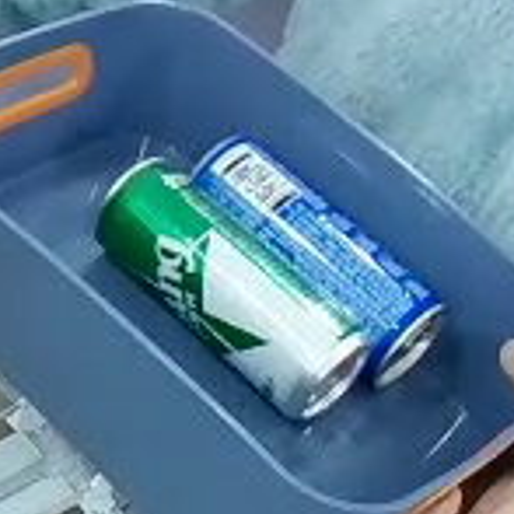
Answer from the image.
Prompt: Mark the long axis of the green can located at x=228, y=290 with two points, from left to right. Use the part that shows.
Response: x=109, y=190 and x=344, y=392

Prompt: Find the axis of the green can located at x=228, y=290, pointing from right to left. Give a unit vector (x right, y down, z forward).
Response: [-0.73, -0.62, 0.28]

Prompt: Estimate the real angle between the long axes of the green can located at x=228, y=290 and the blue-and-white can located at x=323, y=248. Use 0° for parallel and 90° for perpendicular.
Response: 1°

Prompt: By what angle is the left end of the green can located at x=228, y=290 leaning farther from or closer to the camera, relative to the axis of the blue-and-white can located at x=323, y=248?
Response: 1° farther

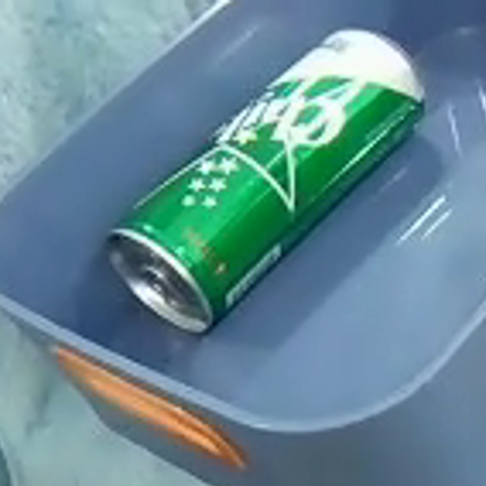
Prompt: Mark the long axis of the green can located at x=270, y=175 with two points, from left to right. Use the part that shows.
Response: x=143, y=303 and x=403, y=53

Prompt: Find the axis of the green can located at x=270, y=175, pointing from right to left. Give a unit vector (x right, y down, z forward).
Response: [-0.64, 0.67, -0.38]

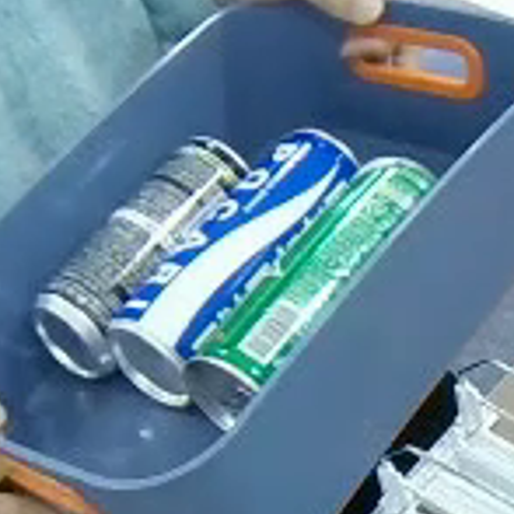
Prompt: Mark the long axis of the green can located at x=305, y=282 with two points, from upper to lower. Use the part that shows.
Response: x=414, y=157 and x=202, y=411

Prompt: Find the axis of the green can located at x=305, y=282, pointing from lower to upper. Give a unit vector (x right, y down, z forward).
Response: [0.60, -0.68, 0.42]

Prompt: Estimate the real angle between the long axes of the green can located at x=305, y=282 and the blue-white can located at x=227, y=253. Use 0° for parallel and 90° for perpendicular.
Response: 2°

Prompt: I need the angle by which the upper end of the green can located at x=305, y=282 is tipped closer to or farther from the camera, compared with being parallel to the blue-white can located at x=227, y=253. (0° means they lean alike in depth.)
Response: 1° farther

